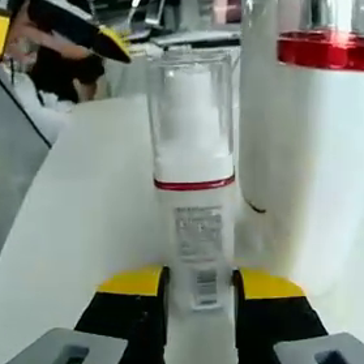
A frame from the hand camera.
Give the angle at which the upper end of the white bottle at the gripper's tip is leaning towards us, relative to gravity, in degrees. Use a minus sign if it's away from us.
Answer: -6
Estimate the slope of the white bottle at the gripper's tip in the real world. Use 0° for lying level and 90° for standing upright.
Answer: 84 degrees.
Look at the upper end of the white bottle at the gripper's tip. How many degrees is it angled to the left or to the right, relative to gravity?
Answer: 0 degrees.
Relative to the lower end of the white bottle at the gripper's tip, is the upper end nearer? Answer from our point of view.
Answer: Yes.
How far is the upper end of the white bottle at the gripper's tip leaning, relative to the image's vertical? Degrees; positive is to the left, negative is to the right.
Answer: 4
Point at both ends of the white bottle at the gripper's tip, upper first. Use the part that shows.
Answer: 186,52 and 204,309
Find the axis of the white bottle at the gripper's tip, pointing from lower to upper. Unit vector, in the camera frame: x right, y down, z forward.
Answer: [-0.08, -0.91, -0.41]
